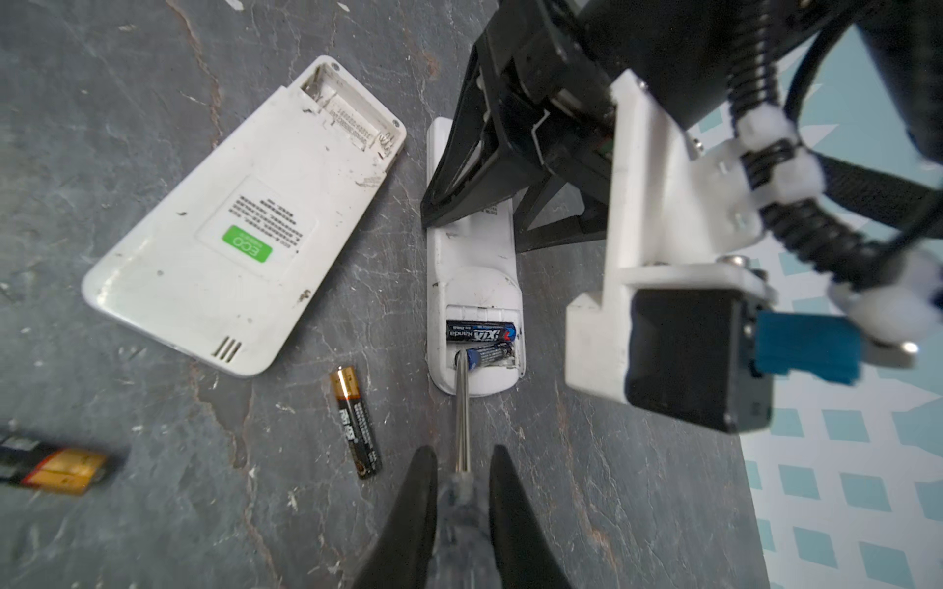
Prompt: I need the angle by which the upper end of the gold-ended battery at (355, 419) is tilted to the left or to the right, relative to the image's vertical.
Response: to the left by 16 deg

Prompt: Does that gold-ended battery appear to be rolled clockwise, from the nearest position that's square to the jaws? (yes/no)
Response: no

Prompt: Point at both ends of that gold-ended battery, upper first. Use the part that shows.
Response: (340, 366) and (371, 476)

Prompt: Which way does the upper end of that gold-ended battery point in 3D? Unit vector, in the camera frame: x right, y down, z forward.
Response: (-0.33, -0.94, 0.06)

